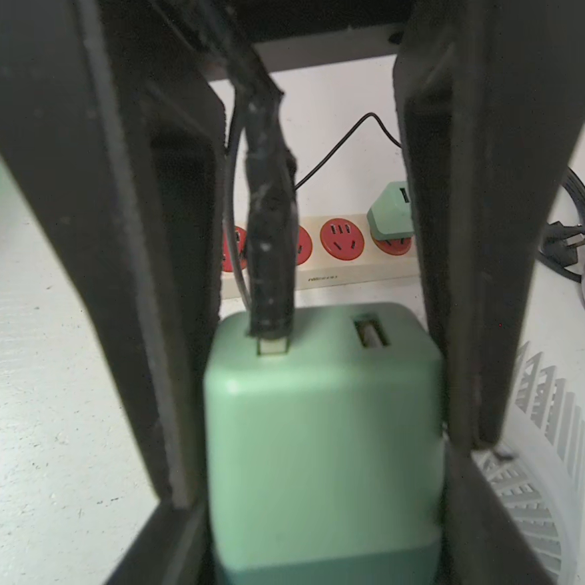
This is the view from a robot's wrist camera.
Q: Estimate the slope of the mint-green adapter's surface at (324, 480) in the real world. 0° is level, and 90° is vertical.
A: 43°.
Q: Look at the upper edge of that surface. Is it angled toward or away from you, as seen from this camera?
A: Toward me.
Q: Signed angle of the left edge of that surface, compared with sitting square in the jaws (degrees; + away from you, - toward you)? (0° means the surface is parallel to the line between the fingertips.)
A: -4
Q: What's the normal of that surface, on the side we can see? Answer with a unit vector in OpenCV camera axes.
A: (0.07, 0.26, -0.96)
